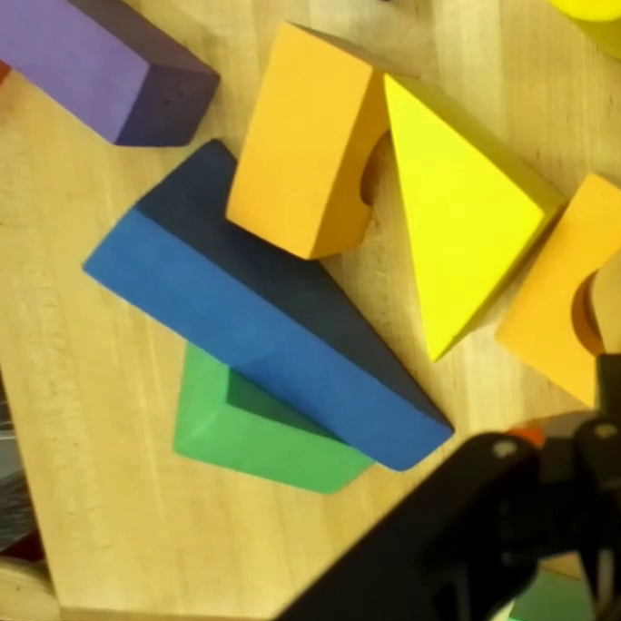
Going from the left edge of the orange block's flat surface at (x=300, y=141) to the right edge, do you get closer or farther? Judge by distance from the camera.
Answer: Closer
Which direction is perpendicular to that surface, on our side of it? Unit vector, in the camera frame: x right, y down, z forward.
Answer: [-0.53, 0.24, -0.81]
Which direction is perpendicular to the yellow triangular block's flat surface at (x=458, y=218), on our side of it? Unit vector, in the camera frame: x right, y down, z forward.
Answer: [-0.58, 0.22, -0.78]
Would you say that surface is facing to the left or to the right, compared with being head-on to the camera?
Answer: To the left
